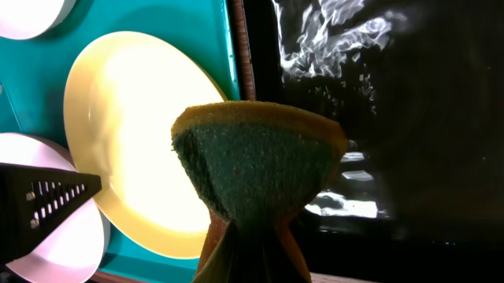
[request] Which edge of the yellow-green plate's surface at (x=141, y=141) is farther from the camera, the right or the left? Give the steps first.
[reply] Normal (right, down, forward): [-0.32, 0.30, -0.90]
Result: Left
